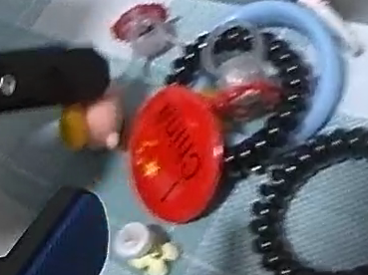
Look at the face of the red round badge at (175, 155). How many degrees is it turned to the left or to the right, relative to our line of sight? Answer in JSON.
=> {"direction": "left", "degrees": 47}
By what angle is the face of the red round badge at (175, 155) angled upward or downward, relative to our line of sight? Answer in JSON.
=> {"direction": "up", "degrees": 2}
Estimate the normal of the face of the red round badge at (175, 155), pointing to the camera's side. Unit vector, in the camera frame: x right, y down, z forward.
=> x=-0.72, y=-0.05, z=-0.69
